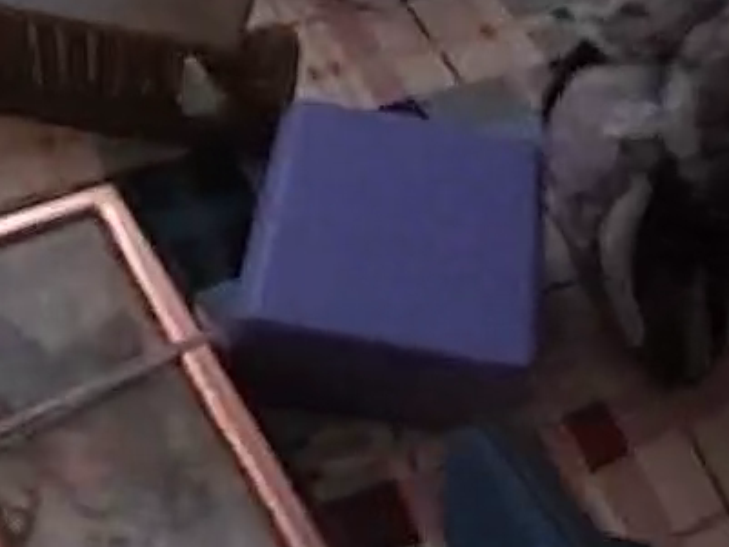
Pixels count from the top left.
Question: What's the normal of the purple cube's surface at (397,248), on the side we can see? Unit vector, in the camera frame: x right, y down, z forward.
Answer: (0.12, -0.56, -0.82)

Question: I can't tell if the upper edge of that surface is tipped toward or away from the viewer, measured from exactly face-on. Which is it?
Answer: away from the viewer

